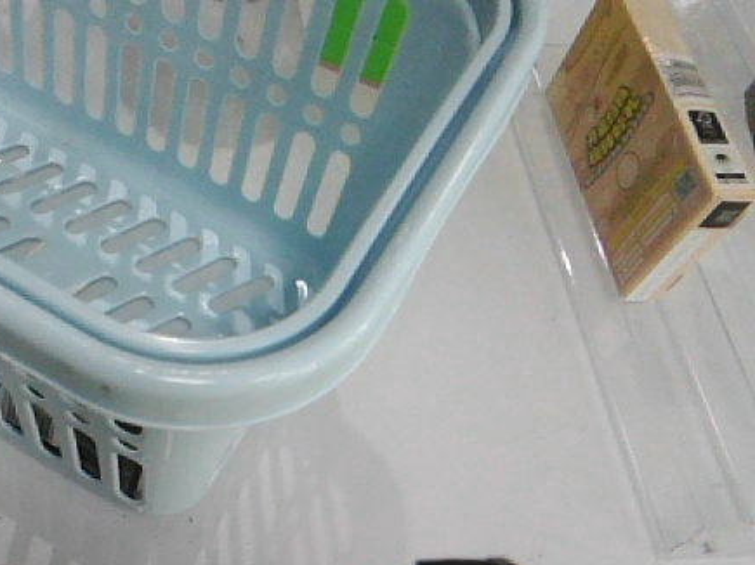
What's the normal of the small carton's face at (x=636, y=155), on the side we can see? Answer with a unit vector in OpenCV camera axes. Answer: [-0.94, -0.02, -0.33]
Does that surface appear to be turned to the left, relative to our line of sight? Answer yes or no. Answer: Yes
